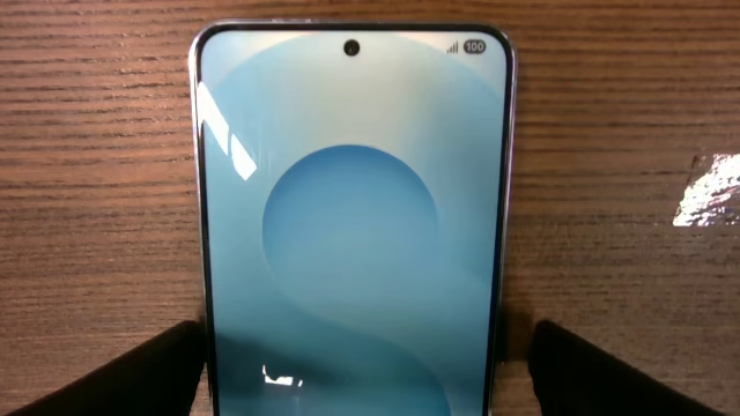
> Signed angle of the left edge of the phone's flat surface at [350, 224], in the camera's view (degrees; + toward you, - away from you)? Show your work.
Normal (right, down, forward): (0.00, 0.15, -0.99)
Result: -3
